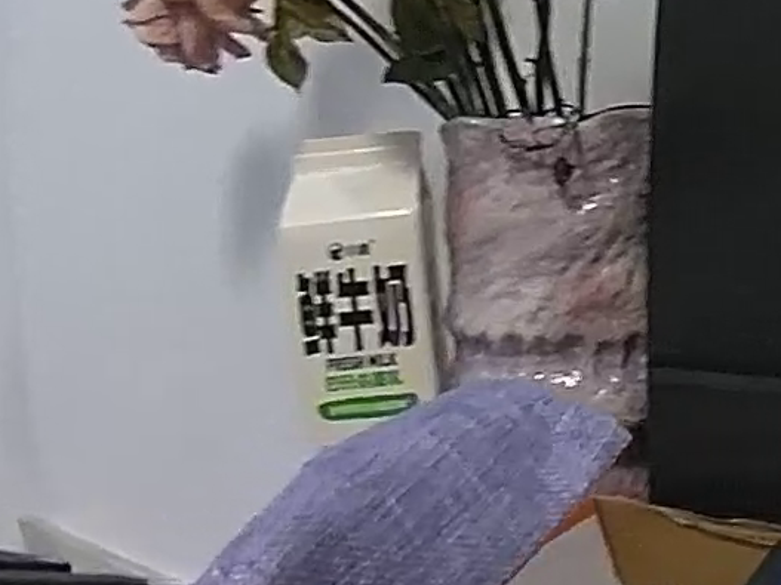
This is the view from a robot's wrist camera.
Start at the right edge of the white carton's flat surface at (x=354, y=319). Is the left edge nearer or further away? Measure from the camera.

further away

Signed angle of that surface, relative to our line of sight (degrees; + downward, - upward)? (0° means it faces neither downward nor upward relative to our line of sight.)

9

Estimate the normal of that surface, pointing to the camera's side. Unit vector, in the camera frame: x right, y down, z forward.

(-0.16, 0.13, -0.98)

